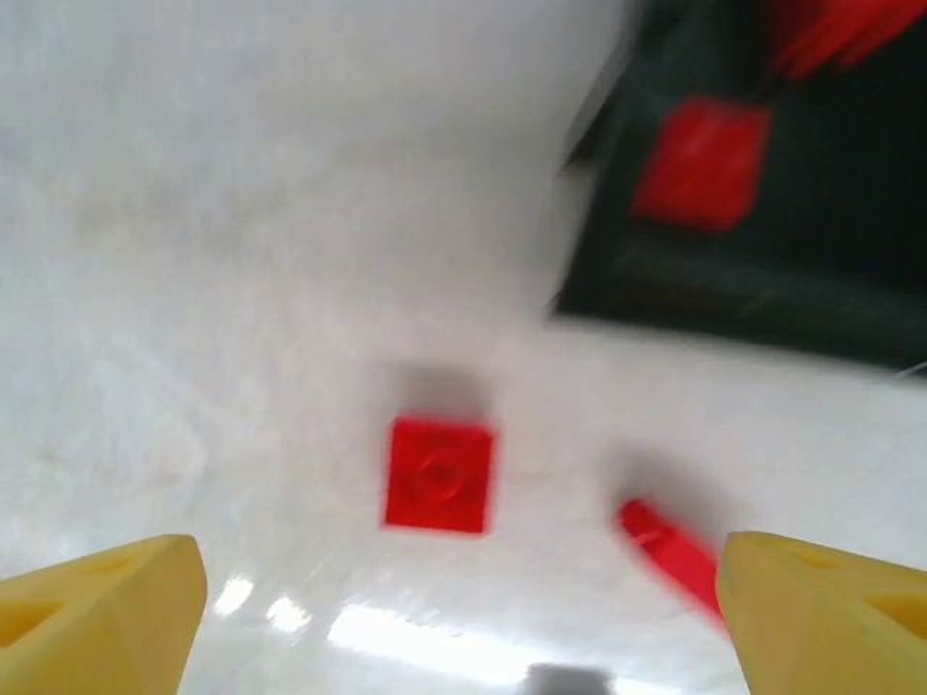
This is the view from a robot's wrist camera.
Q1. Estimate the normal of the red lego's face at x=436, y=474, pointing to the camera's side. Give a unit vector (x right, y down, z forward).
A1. x=0.07, y=0.01, z=-1.00

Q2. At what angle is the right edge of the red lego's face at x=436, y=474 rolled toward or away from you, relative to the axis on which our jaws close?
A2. 3 deg away from me

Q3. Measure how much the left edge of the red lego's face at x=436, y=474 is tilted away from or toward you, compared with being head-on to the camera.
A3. 1 deg toward me

